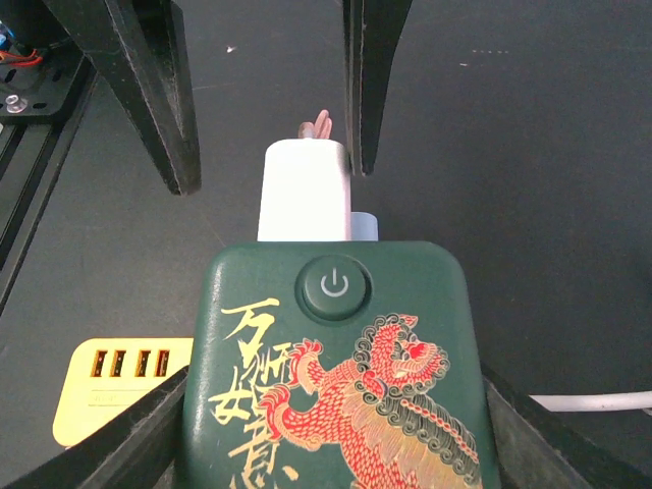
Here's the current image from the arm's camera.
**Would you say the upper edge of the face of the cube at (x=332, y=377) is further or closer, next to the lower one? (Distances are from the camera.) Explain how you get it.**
Normal (right, down, forward): [0.00, -0.50, -0.87]
Result: further

